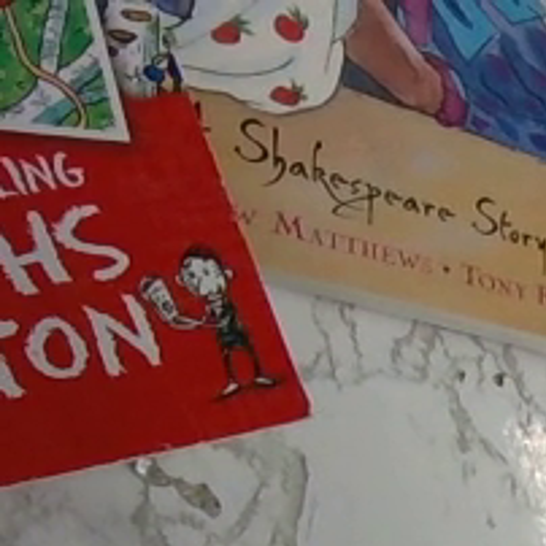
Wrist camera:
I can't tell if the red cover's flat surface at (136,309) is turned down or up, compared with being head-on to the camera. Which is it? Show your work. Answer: Normal (right, down, forward): [0.26, -0.26, -0.93]
Result: Up
